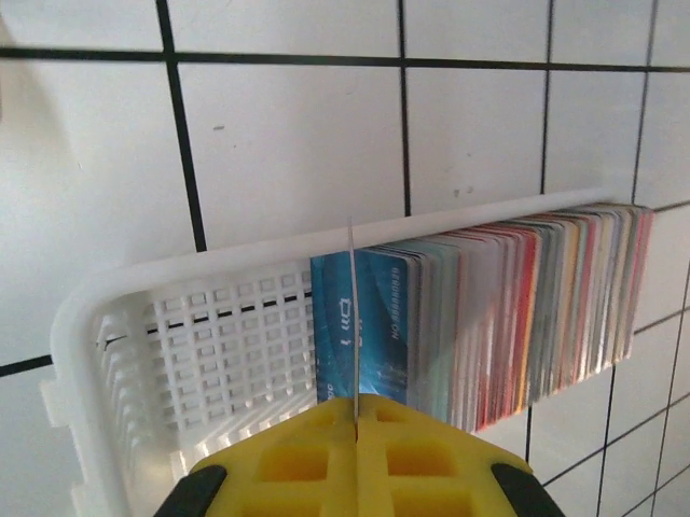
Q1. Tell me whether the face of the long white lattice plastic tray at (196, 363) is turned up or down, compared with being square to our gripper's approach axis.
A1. Up

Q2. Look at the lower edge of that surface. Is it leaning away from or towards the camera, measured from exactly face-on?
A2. Away from the camera

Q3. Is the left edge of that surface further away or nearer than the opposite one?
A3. Nearer

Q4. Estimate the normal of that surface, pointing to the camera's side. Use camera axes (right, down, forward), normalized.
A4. [0.46, 0.19, -0.86]

